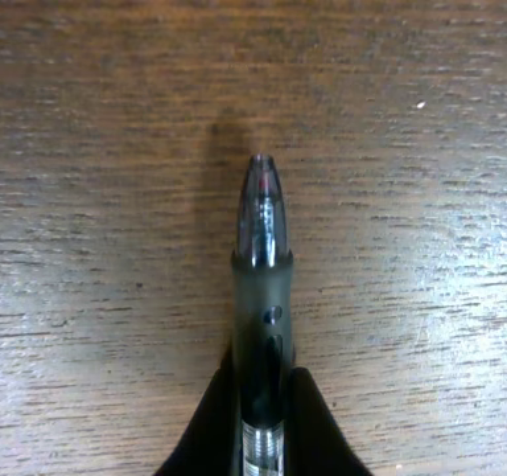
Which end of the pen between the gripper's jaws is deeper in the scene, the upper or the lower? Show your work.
Ends: upper (267, 155); lower (259, 475)
Axis, lower to upper (right, down, forward): [0.01, -0.95, -0.32]
Result: the lower end
